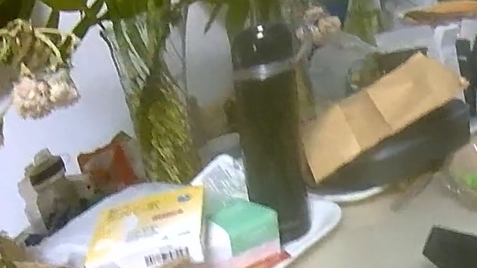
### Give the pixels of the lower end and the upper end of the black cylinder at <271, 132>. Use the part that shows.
<291, 240> and <258, 24>

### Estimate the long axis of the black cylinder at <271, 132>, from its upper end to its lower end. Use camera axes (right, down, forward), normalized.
x=0.23, y=0.95, z=0.21

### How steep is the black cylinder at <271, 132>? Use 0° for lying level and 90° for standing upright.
88°.

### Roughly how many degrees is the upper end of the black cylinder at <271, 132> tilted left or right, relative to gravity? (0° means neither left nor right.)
1° left.

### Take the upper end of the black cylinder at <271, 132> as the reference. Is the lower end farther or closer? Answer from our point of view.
Farther.

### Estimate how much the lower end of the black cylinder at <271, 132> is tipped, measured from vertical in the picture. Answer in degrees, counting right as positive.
9

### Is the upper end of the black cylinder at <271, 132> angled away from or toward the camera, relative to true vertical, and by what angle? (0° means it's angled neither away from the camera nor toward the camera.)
2° away from the camera.

